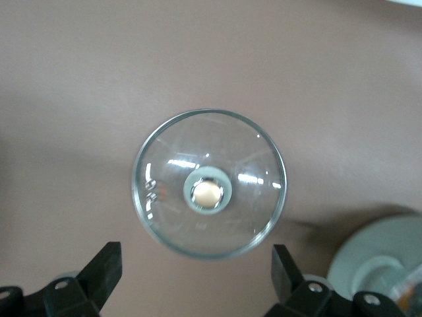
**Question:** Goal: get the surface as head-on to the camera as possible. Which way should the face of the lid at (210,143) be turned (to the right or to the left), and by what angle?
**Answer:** Turn it to the right by 1°

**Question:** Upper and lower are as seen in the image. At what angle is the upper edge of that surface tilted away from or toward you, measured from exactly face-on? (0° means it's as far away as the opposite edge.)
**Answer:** Toward me by 1°

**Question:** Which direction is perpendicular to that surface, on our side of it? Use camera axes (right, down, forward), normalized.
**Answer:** (-0.01, 0.08, -1.00)

